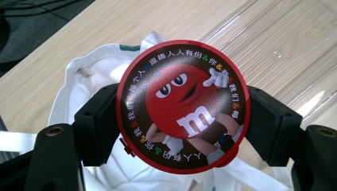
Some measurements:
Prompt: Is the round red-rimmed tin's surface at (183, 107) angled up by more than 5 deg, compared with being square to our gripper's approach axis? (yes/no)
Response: yes

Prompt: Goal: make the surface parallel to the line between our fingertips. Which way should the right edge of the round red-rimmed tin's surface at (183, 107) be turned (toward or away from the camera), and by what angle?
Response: turn it 1 deg away from the camera

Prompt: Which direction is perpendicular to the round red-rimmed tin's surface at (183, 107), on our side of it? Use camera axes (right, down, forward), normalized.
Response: x=-0.02, y=-0.04, z=-1.00

